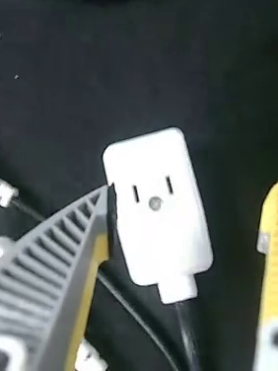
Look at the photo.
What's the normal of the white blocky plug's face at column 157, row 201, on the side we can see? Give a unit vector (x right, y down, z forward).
(-0.14, -0.17, -0.98)
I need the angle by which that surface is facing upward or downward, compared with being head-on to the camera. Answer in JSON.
{"direction": "up", "degrees": 8}
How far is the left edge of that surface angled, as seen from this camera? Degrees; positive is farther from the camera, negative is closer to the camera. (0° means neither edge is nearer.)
6
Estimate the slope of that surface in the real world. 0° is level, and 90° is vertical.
2 degrees.
